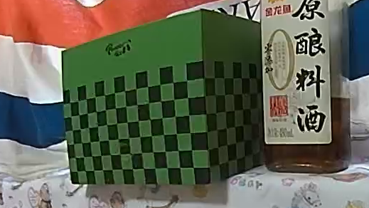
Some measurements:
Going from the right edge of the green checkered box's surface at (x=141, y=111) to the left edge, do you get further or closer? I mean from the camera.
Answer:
Further
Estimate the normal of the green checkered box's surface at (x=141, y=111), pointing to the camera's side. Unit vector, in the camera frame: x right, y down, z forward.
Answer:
(-0.61, 0.05, -0.79)
